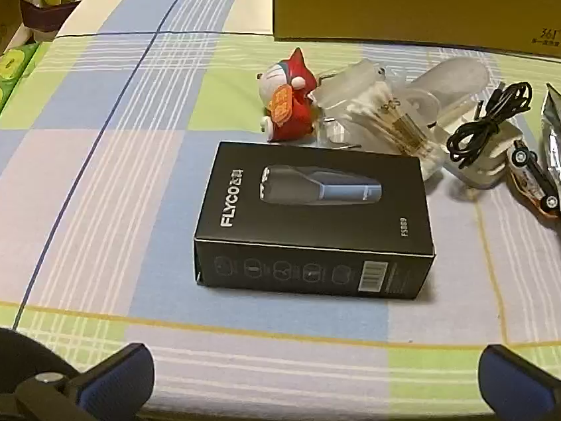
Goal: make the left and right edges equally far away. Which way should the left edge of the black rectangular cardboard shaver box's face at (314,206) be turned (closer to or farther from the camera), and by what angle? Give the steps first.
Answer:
Normal (right, down, forward): x=0.00, y=-0.65, z=-0.76
Result: turn it 4° farther from the camera
